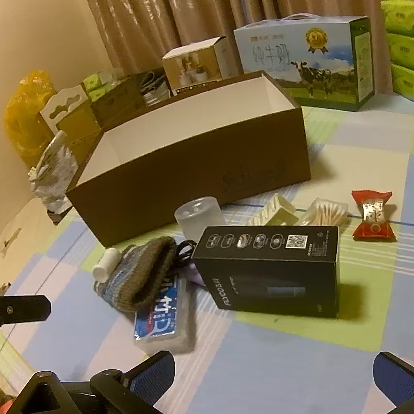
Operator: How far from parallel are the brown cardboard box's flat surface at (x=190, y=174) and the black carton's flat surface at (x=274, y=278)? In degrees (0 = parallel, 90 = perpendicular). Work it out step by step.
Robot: Normal (right, down, forward): x=0.07, y=0.59, z=-0.81
Other normal: x=-0.35, y=0.58, z=-0.73
Result: 25°.
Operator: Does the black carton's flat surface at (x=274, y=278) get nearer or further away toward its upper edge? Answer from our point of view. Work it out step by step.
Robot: Normal (right, down, forward): x=-0.35, y=0.58, z=-0.73
Result: Nearer.
